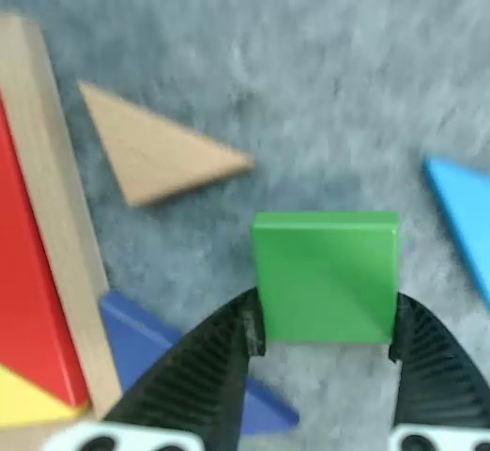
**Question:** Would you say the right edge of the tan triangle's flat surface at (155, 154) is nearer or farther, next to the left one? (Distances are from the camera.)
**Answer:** Nearer

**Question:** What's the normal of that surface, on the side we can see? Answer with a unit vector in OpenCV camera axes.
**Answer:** [-0.15, 0.11, -0.98]

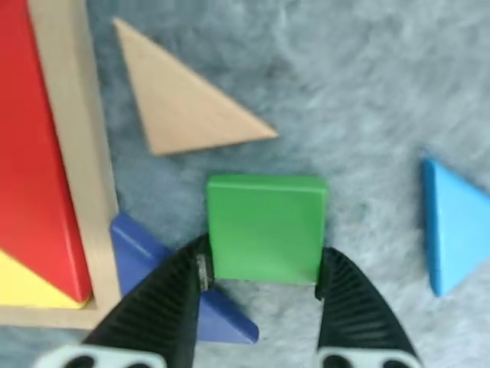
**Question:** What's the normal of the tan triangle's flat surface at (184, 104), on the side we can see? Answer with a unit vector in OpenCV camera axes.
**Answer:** [-0.03, 0.38, -0.93]

